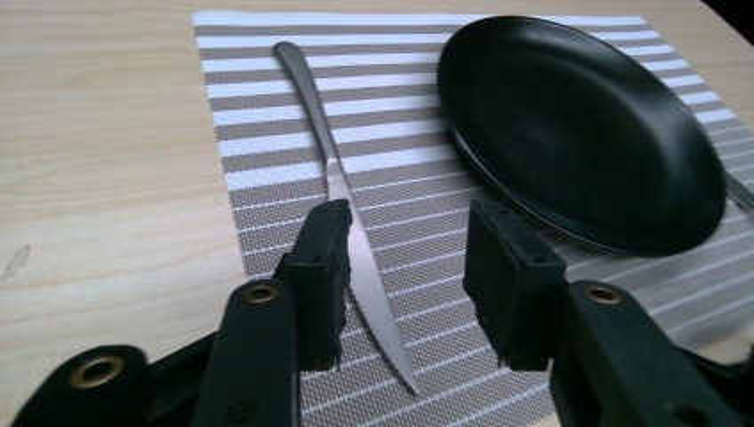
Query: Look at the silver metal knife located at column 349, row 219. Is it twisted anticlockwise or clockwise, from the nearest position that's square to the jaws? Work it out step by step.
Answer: Ends: upper column 292, row 39; lower column 405, row 398
Axis, lower to upper (right, down, forward): (-0.30, -0.86, 0.41)
Fingers: (0.00, -0.30, 0.95)
Result: Anticlockwise
